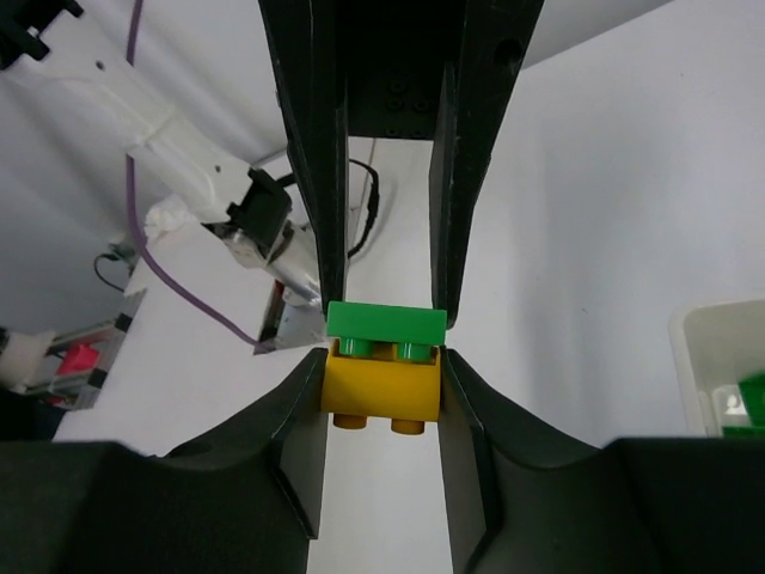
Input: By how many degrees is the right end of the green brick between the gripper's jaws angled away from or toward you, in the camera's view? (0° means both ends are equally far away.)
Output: 3° toward me
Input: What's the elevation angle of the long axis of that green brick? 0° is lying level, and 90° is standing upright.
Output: 33°
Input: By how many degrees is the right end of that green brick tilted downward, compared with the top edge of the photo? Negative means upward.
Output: 4
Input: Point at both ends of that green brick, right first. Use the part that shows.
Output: (x=445, y=328) and (x=327, y=320)
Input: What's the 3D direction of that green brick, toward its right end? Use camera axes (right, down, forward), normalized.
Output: (1.00, 0.07, -0.07)
